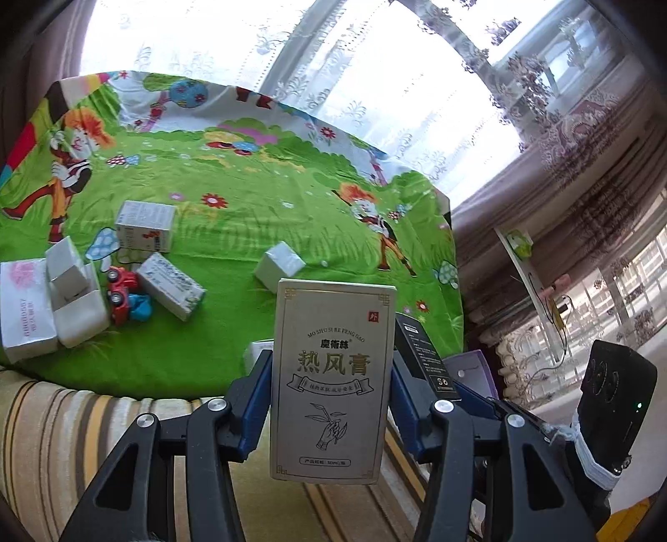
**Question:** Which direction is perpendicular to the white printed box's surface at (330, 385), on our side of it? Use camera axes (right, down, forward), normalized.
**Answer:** (0.03, -0.22, -0.98)

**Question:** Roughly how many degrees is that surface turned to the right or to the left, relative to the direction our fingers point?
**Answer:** 0°

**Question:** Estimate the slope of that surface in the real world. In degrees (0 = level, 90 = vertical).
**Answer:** 39°

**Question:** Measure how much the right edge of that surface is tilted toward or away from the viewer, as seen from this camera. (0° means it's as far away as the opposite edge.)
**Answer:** away from the viewer by 1°

